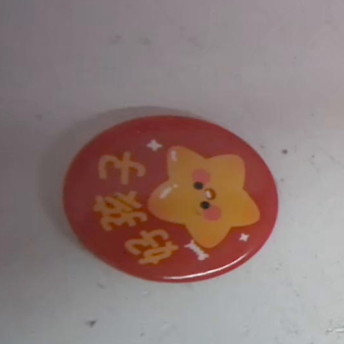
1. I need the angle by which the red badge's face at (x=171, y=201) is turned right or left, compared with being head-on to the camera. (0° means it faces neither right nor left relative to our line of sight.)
8° right
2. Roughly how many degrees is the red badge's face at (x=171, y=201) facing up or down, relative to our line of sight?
5° up
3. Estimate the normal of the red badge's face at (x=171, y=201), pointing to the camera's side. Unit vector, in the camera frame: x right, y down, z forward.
(0.15, -0.13, -0.98)
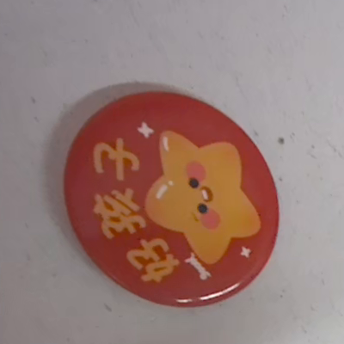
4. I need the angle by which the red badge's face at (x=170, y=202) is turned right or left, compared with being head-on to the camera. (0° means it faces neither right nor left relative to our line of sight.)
12° right
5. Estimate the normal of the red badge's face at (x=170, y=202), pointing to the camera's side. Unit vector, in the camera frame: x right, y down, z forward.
(0.20, -0.22, -0.95)
